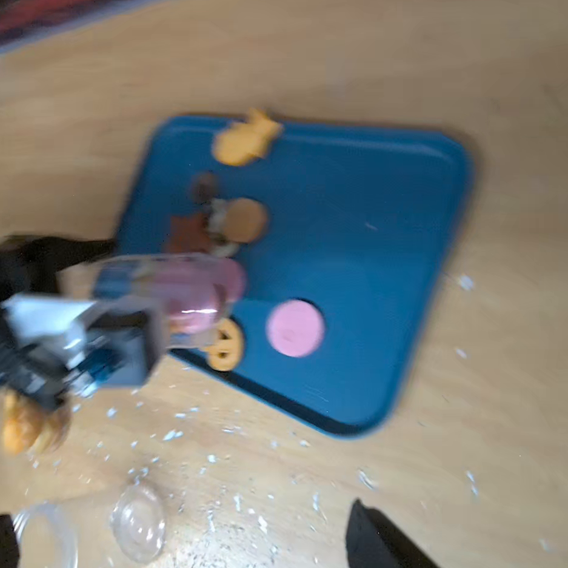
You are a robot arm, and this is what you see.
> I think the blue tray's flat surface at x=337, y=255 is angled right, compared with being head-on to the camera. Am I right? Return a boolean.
False
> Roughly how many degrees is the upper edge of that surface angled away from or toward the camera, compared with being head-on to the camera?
19 degrees away.
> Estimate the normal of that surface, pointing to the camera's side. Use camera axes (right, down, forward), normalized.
[-0.29, -0.27, -0.92]
